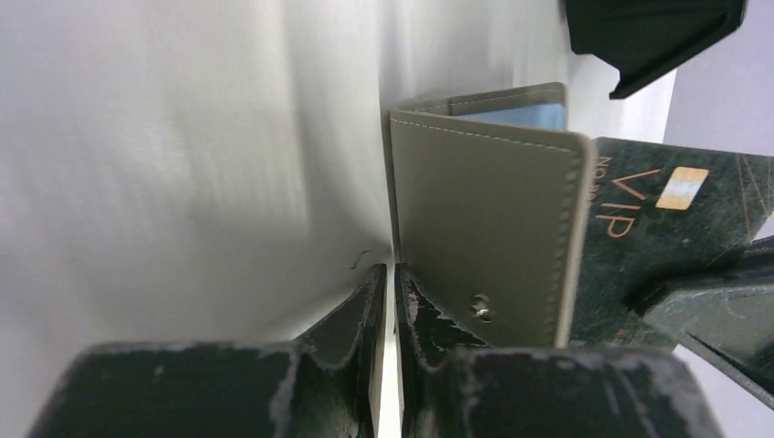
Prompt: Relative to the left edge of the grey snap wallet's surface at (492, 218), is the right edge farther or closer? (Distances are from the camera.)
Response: Closer.

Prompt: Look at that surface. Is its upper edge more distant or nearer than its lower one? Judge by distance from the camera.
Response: Nearer.

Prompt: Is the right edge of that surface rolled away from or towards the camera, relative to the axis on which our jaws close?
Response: Towards the camera.

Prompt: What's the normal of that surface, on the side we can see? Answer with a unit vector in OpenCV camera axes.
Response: (-0.86, 0.27, -0.43)

